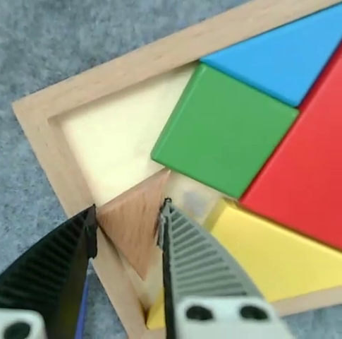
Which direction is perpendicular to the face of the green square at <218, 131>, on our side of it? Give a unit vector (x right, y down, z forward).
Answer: [0.11, 0.39, -0.92]
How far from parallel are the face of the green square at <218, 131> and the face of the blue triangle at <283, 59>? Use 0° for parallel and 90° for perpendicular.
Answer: 1°
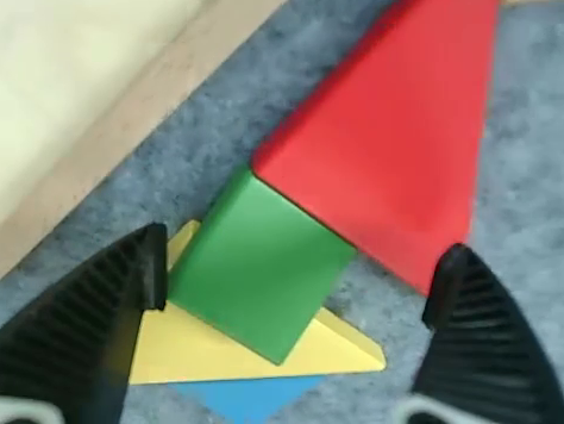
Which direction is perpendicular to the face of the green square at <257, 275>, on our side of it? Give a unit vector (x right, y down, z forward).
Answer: [0.22, 0.35, -0.91]
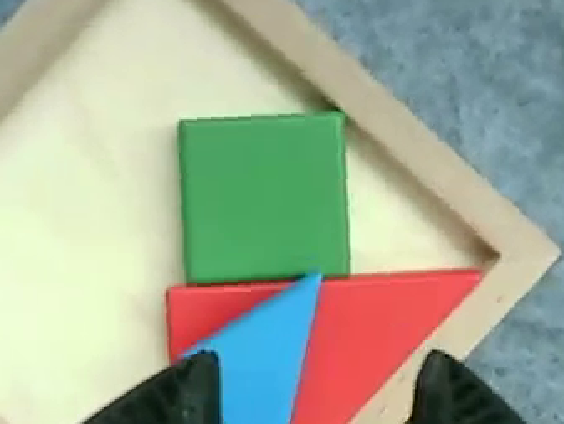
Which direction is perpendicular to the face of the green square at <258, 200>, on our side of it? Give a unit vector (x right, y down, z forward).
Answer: [0.02, 0.03, -1.00]
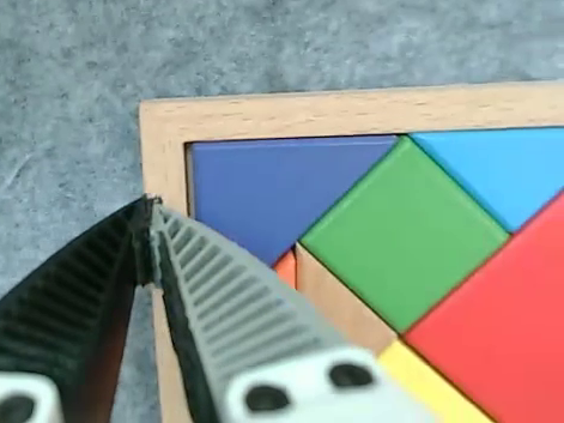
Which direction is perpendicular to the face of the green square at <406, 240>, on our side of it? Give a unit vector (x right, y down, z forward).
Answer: [0.11, 0.29, -0.95]
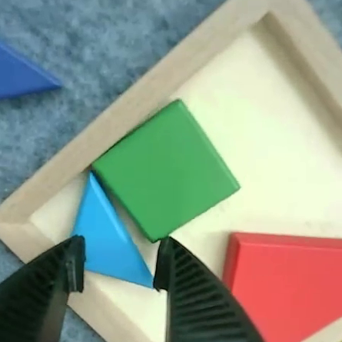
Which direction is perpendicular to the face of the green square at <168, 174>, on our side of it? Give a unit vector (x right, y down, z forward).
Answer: [0.12, 0.22, -0.97]
